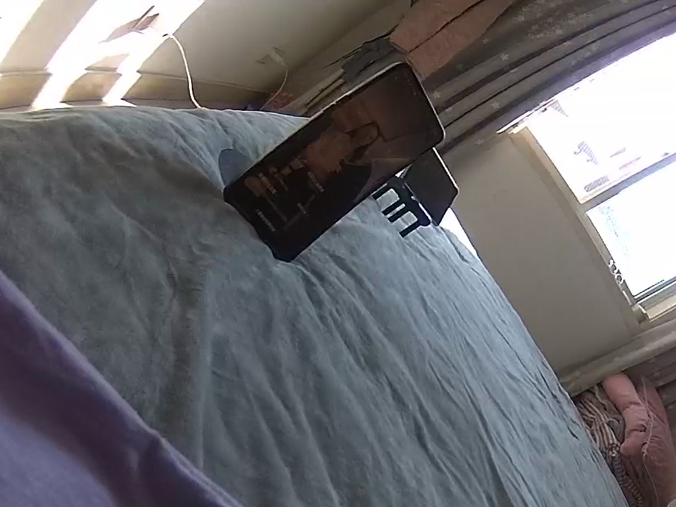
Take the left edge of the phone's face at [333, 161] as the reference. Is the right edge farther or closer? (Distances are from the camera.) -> Farther
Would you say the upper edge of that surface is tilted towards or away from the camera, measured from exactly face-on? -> Towards
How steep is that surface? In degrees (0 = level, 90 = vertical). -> 64°
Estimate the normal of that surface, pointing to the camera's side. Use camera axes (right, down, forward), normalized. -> (0.48, 0.29, -0.83)
